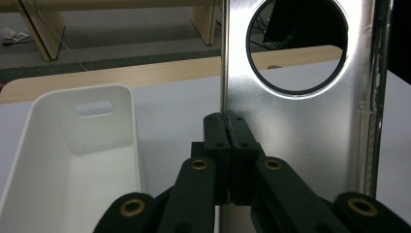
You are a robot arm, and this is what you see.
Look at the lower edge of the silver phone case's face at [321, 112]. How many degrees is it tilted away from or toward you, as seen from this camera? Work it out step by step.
Normal (right, down, forward): x=-0.05, y=0.04, z=-1.00
Result: 1° away
